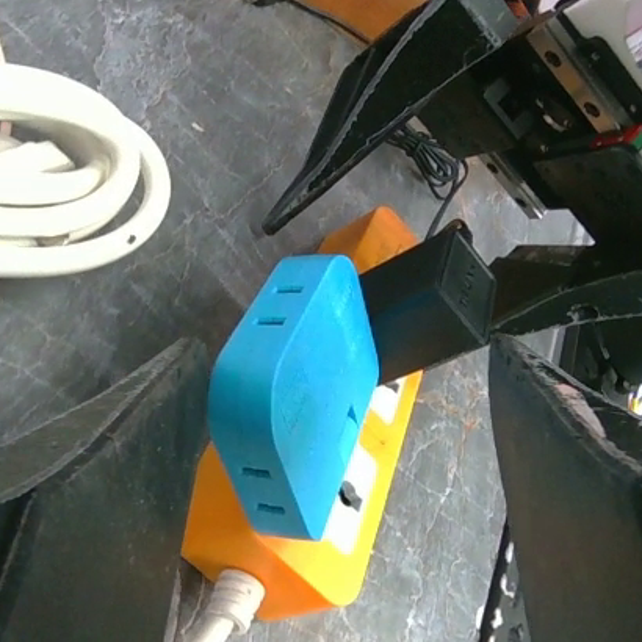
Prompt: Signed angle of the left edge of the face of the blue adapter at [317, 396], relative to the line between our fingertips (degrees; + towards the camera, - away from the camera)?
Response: 67

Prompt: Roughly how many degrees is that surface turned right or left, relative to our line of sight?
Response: right by 64°

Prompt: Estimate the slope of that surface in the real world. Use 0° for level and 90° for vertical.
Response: 24°

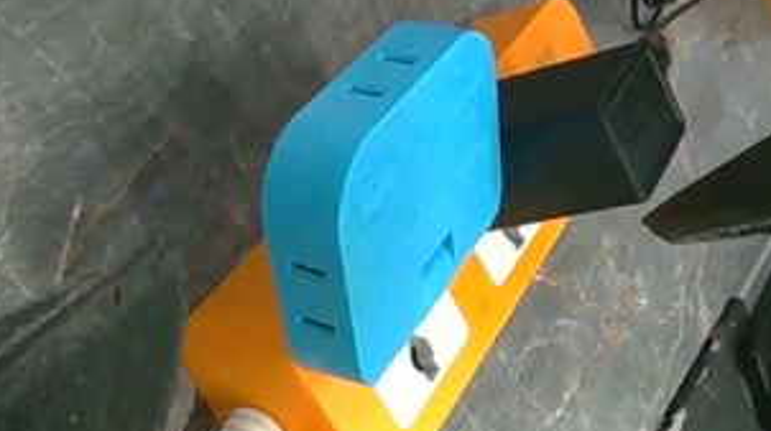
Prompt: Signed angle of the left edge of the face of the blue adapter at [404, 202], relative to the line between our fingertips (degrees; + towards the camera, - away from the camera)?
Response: 65

